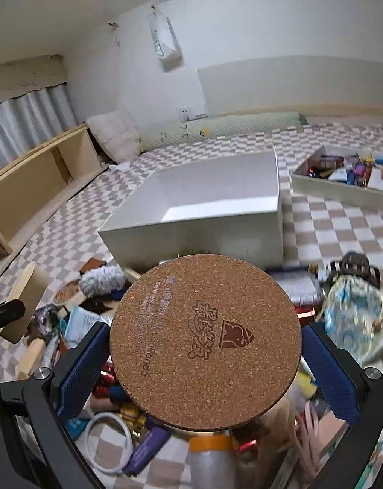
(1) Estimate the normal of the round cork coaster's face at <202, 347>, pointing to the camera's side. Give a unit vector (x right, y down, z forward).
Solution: (-0.05, -0.68, -0.73)
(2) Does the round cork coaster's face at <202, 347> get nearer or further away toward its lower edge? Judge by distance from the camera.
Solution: Nearer
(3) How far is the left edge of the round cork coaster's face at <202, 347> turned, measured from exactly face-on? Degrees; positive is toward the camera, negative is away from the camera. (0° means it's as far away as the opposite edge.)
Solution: -1
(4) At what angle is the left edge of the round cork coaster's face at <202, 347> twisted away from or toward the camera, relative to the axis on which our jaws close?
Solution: 0°
